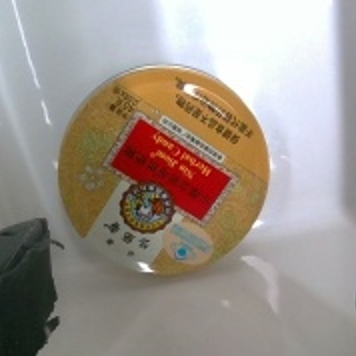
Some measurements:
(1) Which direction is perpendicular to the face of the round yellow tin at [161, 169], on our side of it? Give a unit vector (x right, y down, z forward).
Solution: x=0.08, y=0.25, z=-0.97
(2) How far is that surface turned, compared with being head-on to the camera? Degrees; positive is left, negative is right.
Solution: -2
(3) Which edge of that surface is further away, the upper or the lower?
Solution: the lower edge
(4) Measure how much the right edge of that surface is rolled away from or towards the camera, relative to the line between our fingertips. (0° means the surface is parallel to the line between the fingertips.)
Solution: 3 degrees away from the camera
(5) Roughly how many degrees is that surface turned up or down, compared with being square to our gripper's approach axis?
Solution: 2 degrees down
